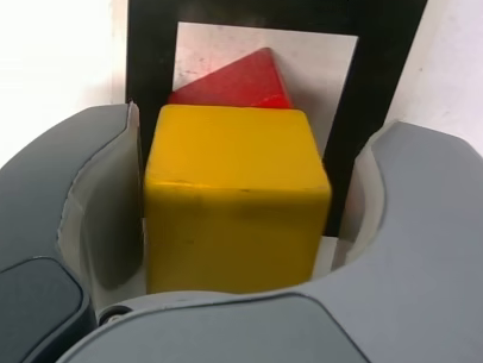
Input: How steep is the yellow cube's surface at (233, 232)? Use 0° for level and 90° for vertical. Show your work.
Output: Normal (right, down, forward): x=0.06, y=0.53, z=-0.84
Up: x=0.05, y=0.57, z=-0.82
Result: 3 deg.
